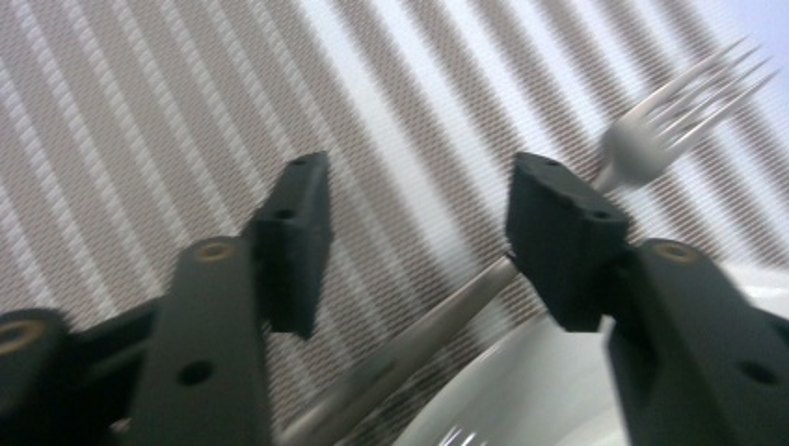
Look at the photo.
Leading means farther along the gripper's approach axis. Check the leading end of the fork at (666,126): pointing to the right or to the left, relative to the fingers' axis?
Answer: Right.
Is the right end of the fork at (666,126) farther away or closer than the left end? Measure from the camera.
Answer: Farther away.
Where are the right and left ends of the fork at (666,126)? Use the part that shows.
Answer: (754,47) and (597,190)
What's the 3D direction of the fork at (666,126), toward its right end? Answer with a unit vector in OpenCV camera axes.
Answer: x=0.76, y=-0.61, z=0.21
